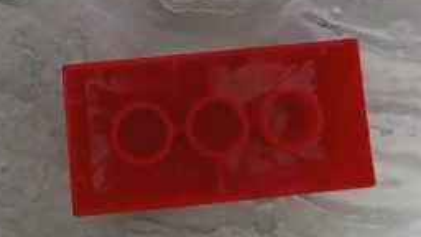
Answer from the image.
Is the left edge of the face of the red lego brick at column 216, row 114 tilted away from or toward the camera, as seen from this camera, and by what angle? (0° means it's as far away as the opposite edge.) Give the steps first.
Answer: Normal (right, down, forward): [0.08, -0.07, -0.99]
Result: Toward by 5°
